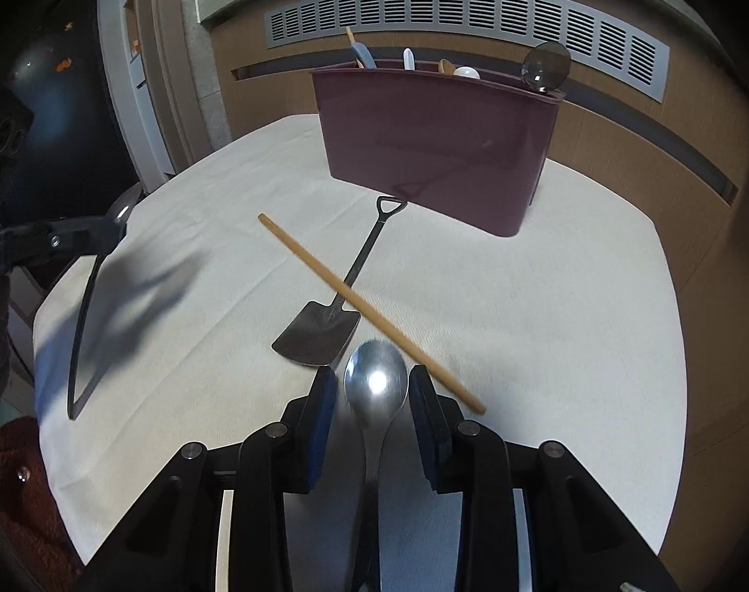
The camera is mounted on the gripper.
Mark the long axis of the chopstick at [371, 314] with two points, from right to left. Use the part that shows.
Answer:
[485, 411] and [259, 215]
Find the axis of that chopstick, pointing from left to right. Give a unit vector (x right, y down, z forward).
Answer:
(0.67, 0.55, -0.50)
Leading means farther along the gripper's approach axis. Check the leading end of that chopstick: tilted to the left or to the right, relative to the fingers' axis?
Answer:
Left
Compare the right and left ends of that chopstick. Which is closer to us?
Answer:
Right
